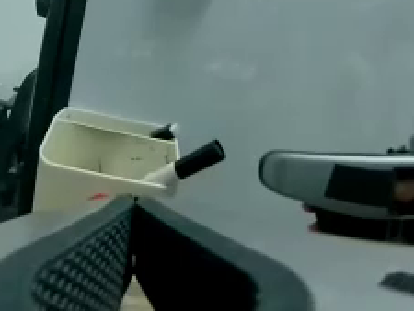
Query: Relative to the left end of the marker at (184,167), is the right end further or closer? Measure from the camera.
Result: Closer.
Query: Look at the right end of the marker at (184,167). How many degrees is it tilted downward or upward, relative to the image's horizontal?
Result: 24 degrees up.
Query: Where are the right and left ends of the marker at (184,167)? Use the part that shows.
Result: (223,149) and (144,184)
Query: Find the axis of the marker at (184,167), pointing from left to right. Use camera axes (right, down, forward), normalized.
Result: x=0.88, y=-0.41, z=-0.25
